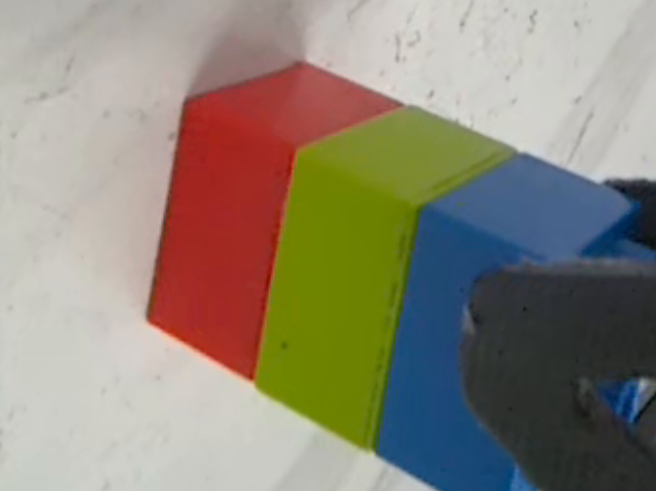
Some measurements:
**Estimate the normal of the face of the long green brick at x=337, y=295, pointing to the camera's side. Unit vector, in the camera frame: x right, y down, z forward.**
(-0.42, 0.32, -0.85)

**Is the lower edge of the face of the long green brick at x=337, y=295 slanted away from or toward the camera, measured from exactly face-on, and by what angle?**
Away by 23°

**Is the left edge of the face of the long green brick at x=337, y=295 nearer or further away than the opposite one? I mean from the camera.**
Further away

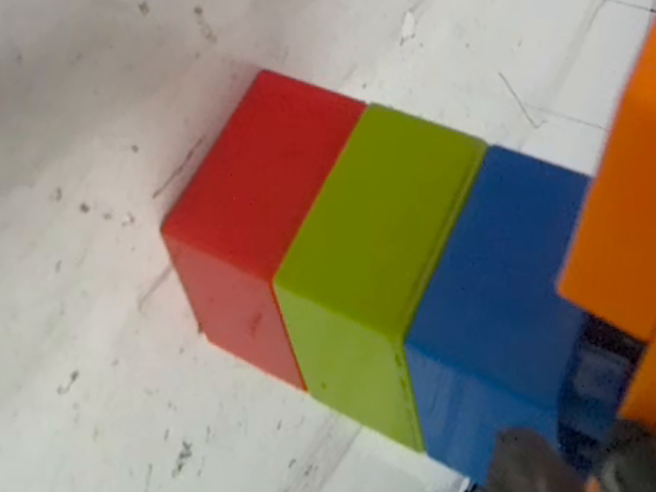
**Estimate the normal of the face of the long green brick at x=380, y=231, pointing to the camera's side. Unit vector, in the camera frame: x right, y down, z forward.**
(-0.09, -0.48, -0.87)

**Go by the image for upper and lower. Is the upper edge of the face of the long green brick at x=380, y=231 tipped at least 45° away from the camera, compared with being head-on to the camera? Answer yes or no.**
No

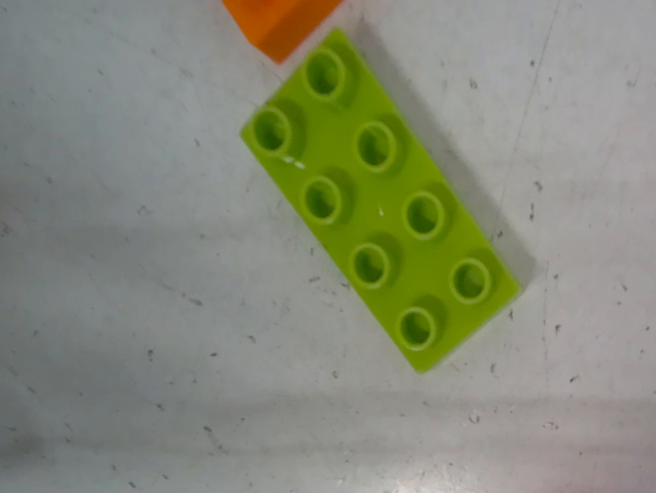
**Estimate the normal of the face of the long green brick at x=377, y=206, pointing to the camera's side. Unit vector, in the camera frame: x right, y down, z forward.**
(-0.46, -0.09, -0.88)

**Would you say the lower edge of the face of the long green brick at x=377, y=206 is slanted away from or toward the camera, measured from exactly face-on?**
Toward

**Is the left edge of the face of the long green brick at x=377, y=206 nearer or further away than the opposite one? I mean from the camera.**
Further away

